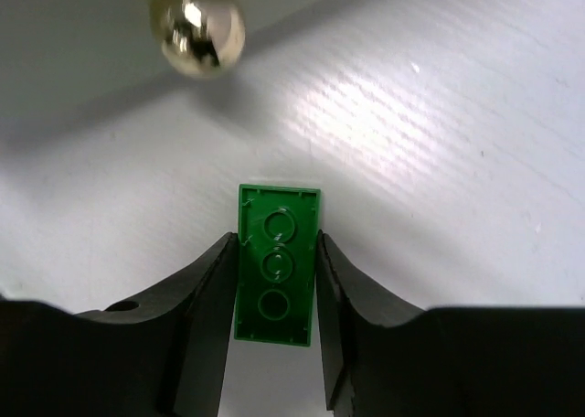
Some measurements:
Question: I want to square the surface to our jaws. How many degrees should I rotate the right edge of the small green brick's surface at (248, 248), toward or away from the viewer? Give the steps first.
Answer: Normal (right, down, forward): [-0.07, 0.04, -1.00]
Line between the fingertips: [1.00, 0.01, 0.00]
Result: Turn it 4° away from the viewer

